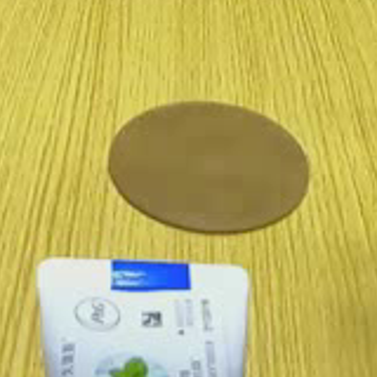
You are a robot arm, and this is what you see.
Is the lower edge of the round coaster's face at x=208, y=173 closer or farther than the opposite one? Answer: Closer.
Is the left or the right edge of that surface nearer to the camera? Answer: Left.
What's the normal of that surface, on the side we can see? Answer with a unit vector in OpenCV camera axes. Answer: (0.12, -0.67, -0.74)
